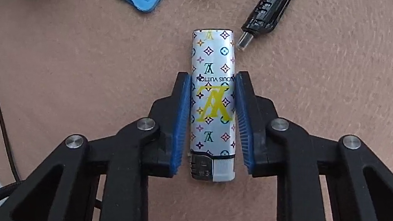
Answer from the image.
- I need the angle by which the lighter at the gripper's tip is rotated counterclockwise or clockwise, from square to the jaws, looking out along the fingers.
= clockwise by 1 degree
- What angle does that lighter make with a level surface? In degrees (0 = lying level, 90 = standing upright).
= 1 degree
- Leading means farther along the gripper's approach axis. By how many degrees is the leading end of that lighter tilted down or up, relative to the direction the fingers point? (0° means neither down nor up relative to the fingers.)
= up by 54 degrees
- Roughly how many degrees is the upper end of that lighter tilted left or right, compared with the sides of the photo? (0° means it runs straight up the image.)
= right by 1 degree
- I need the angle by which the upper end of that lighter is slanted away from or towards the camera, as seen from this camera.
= 0 degrees
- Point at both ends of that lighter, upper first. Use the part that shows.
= (213, 29) and (212, 182)
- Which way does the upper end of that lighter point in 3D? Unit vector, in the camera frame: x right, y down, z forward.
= [0.02, -1.00, -0.02]
